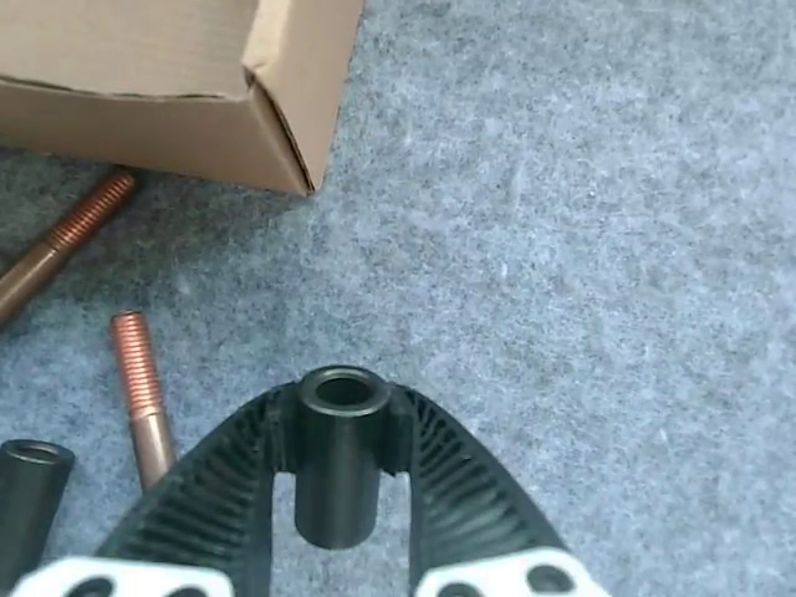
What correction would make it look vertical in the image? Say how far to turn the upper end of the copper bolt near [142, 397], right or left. Turn it 12 degrees right
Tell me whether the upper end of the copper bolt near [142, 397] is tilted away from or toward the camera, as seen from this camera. Away from the camera
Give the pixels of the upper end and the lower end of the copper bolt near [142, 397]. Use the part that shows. [125, 311] and [160, 485]
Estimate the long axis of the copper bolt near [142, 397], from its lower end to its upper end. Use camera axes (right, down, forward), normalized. [-0.30, -0.93, 0.21]
